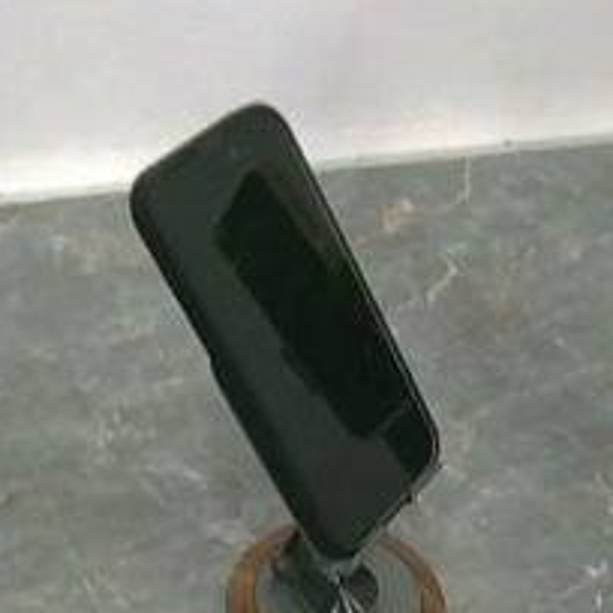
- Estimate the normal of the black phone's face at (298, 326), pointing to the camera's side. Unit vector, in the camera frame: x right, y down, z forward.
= (0.68, -0.14, -0.72)
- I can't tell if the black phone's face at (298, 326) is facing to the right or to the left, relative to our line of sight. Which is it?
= To the right
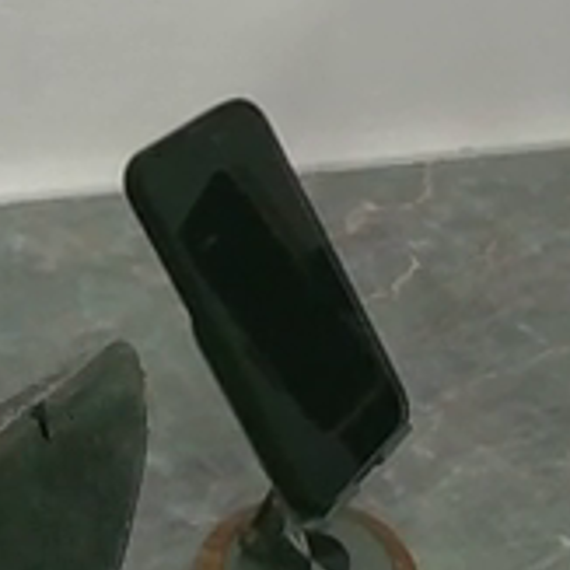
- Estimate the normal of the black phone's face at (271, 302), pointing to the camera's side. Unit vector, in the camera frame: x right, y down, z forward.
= (0.70, -0.18, -0.69)
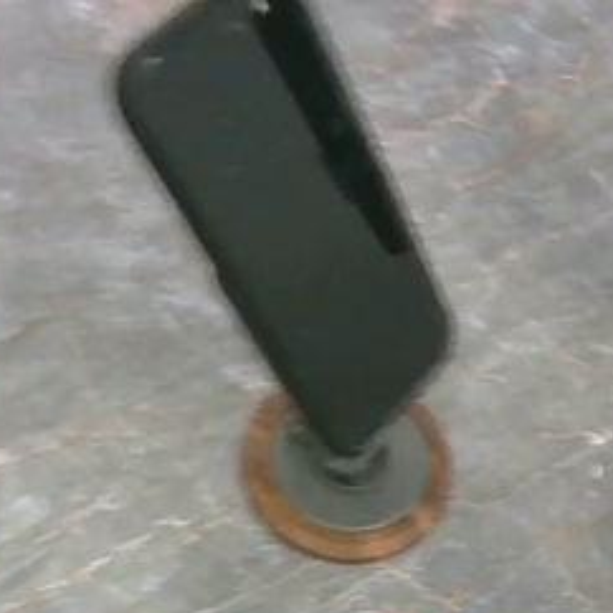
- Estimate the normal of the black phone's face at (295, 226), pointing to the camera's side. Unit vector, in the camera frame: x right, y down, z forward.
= (0.63, 0.11, -0.77)
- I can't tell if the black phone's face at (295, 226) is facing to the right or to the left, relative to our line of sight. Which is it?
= To the right
